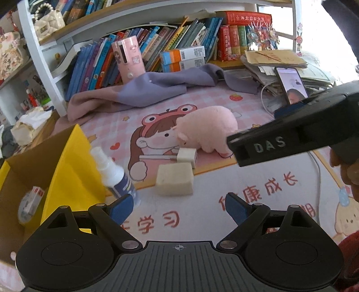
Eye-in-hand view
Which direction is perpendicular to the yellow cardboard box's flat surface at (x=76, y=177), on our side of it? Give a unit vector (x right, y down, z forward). (0.97, -0.24, 0.03)
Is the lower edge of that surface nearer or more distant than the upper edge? nearer
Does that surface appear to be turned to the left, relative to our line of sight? no
